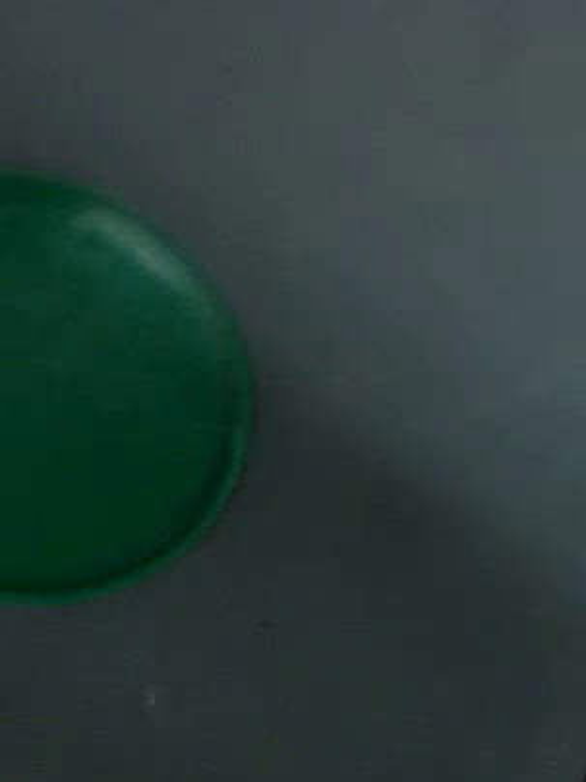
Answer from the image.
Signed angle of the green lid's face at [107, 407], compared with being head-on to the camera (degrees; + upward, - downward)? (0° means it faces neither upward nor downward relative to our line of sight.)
-9
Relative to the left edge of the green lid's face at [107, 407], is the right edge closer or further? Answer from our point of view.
closer
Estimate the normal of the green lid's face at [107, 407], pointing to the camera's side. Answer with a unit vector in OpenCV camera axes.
(-0.12, 0.14, -0.98)
